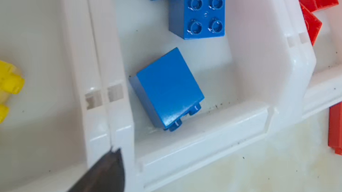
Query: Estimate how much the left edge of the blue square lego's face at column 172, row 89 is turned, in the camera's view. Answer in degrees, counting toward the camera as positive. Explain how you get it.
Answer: Normal (right, down, forward): x=0.27, y=-0.05, z=-0.96
Result: 16
